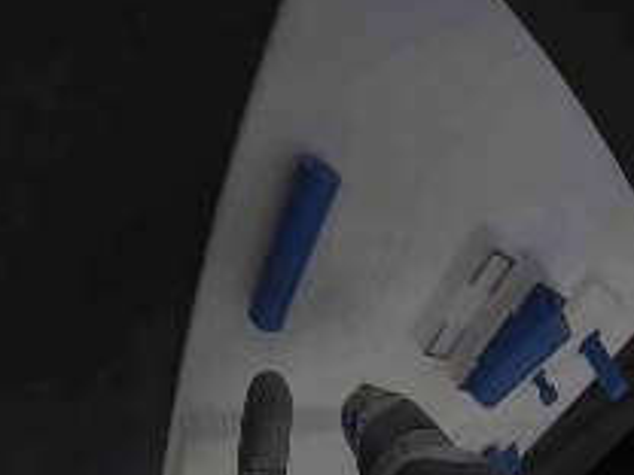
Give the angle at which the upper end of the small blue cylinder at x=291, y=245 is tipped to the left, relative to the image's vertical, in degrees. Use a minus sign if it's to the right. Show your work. Ends: upper x=323, y=161; lower x=262, y=329
Result: -20
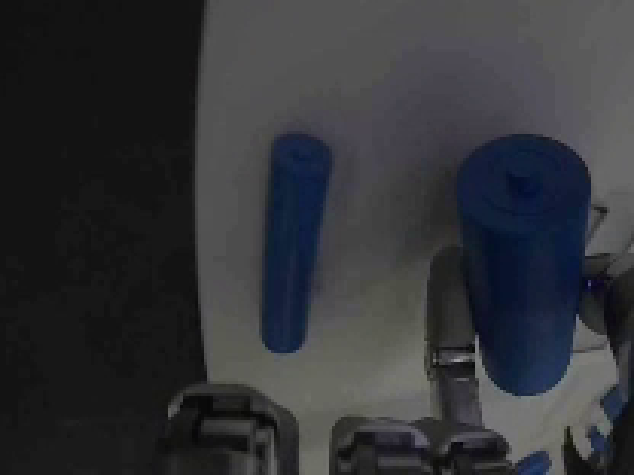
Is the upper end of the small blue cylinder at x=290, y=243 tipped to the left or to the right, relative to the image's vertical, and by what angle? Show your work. Ends: upper x=305, y=135; lower x=282, y=352
Result: 6 degrees right
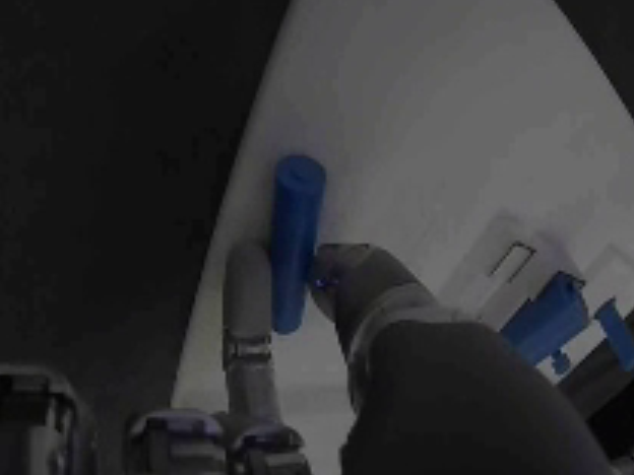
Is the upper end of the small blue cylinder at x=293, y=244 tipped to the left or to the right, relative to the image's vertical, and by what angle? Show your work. Ends: upper x=303, y=154; lower x=284, y=334
Result: 6 degrees right
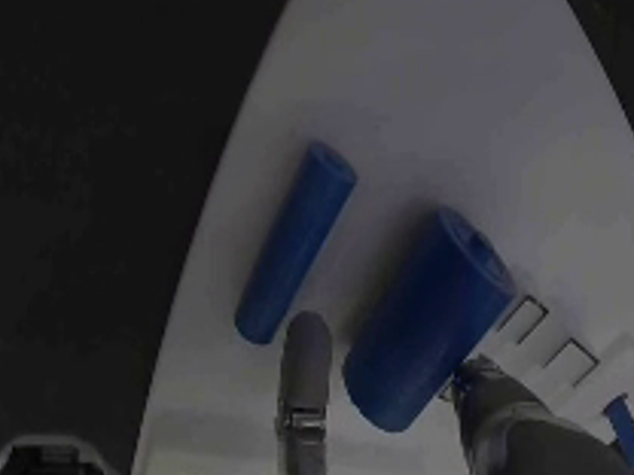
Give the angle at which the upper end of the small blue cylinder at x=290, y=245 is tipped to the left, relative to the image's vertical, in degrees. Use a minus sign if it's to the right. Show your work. Ends: upper x=339, y=156; lower x=245, y=336
Result: -28
